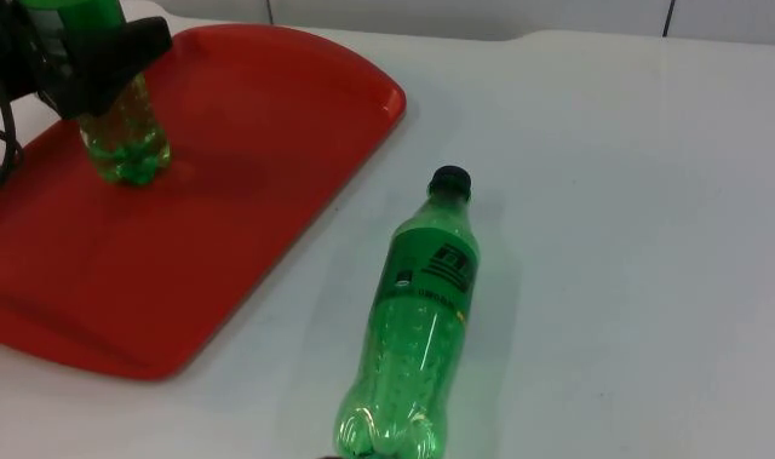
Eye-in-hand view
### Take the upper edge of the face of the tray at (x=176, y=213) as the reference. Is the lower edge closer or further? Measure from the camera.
Closer

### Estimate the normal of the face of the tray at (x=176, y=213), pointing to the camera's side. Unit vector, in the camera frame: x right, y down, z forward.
(-0.05, -0.72, -0.70)

